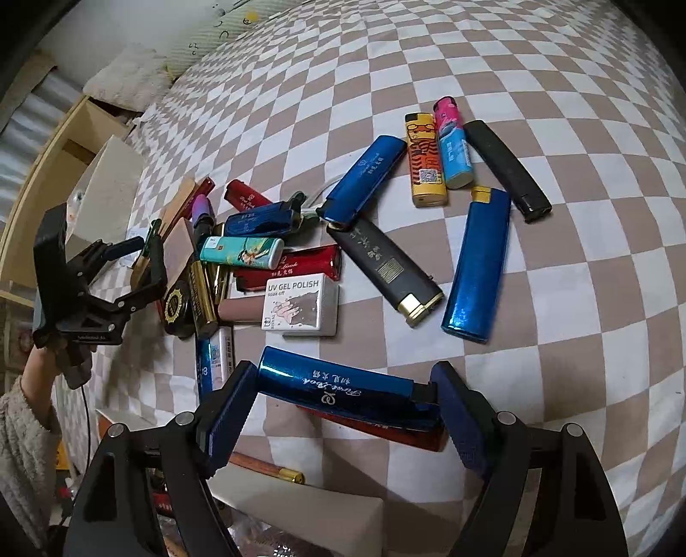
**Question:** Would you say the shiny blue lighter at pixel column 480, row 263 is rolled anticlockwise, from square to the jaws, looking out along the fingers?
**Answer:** No.

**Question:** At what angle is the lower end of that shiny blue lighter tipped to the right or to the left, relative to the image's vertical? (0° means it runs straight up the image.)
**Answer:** Left by 11°.

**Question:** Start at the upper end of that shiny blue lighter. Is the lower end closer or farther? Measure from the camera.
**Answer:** Closer.

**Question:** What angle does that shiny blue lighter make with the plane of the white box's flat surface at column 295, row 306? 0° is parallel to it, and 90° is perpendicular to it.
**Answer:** 0°.

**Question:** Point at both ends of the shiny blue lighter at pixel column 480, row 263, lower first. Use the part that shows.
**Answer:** column 463, row 338 and column 491, row 188

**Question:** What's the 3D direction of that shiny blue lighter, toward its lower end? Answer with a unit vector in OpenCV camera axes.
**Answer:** x=-0.32, y=0.93, z=-0.17

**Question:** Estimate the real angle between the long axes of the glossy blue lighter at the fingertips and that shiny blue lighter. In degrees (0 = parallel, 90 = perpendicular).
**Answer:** 84°.

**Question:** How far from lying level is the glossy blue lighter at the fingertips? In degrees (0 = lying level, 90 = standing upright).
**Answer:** 16°.

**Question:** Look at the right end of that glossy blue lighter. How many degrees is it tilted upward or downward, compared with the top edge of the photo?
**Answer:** Down by 14°.

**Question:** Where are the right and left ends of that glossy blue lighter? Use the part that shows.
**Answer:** column 442, row 411 and column 258, row 366

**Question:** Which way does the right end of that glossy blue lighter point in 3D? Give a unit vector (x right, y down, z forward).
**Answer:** x=0.96, y=0.19, z=-0.19

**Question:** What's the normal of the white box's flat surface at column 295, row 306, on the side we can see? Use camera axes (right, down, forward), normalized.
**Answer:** x=-0.39, y=-0.30, z=-0.87

